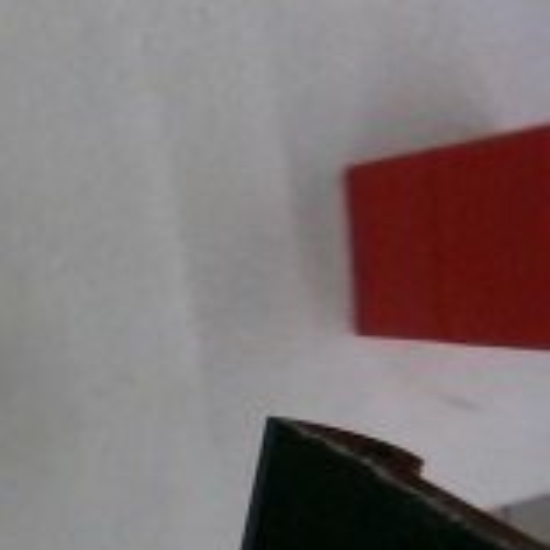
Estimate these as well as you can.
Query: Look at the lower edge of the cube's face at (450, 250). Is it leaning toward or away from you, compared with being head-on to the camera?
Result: away
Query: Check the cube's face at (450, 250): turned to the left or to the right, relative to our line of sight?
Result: left
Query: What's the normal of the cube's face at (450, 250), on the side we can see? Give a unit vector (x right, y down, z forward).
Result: (-0.83, 0.13, -0.54)
